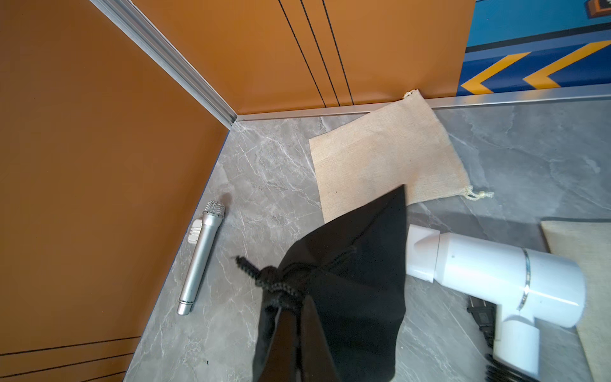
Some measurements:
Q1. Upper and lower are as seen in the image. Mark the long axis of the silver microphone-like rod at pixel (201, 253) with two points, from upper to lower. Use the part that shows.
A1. (216, 201) and (183, 315)

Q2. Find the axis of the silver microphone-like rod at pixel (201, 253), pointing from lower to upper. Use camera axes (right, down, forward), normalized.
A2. x=0.20, y=-0.95, z=0.24

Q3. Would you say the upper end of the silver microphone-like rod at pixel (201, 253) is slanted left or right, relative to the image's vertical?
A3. Right

